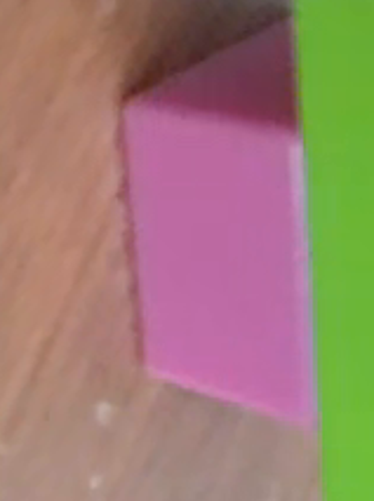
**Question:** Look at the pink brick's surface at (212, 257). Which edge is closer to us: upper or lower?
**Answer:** Upper

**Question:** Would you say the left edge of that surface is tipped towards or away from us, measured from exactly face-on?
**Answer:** Away

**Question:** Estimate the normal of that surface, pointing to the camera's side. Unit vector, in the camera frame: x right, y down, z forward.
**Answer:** (-0.50, 0.39, -0.78)

